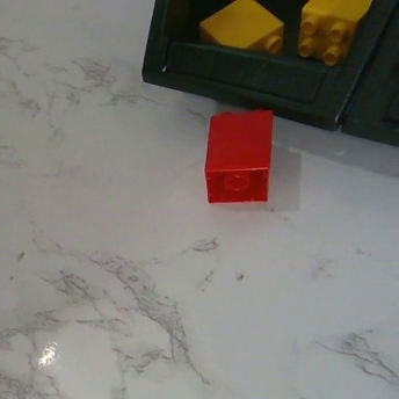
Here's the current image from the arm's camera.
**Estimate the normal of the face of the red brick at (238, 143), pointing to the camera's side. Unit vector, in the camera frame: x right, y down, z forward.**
(-0.11, -0.56, -0.82)

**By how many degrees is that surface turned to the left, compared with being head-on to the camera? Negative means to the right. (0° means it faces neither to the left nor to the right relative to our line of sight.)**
5

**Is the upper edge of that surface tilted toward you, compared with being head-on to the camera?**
no

